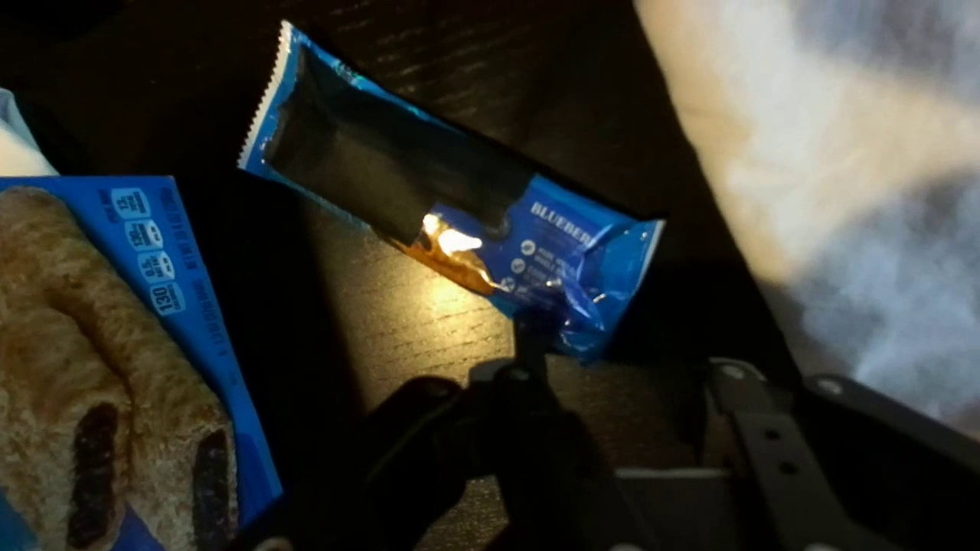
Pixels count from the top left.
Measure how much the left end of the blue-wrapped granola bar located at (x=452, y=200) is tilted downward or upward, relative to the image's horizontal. Up by 27°
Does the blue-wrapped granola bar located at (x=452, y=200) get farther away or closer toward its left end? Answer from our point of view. Farther away
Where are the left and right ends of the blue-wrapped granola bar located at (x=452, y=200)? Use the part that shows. (x=246, y=94) and (x=638, y=296)
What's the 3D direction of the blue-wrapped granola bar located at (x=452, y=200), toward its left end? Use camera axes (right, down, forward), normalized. (-0.84, -0.46, 0.30)
